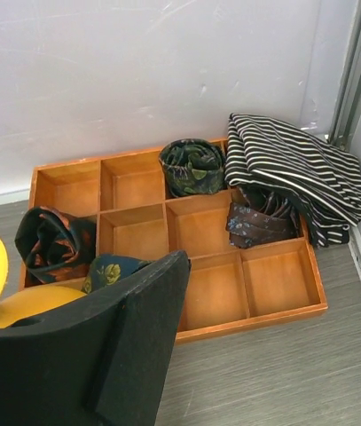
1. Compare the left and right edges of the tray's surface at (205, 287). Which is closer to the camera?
right
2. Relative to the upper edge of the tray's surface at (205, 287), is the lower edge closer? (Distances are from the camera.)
yes
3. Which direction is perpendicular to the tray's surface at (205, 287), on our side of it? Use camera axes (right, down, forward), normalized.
x=-0.23, y=-0.44, z=-0.87
